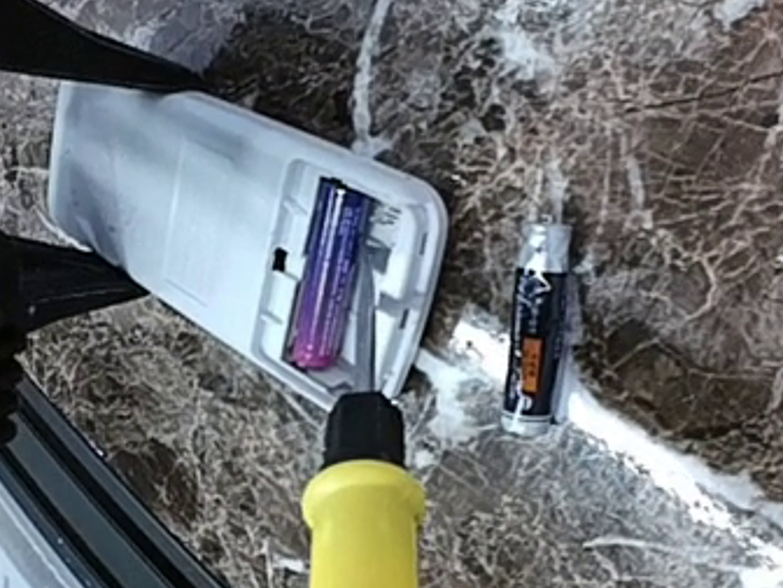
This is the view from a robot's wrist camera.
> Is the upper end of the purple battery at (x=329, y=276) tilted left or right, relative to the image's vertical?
right
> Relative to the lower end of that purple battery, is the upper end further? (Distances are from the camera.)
no
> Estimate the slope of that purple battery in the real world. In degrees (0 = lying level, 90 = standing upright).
6°
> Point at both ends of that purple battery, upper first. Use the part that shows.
(x=348, y=183) and (x=310, y=370)
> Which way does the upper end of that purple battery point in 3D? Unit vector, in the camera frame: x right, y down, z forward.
(0.21, -0.90, -0.37)
